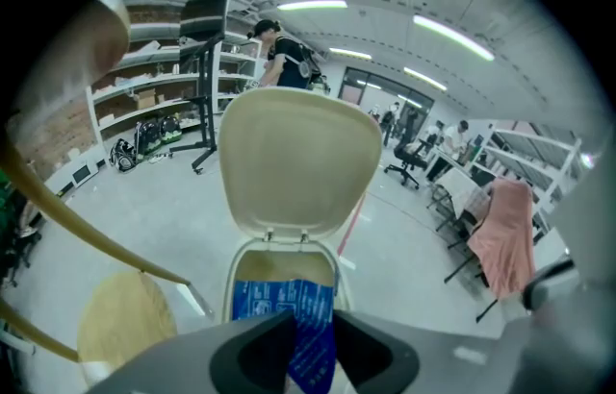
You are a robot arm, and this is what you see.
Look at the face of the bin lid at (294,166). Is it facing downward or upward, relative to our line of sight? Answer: Down.
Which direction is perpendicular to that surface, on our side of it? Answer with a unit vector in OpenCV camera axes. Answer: (0.08, 0.69, -0.72)
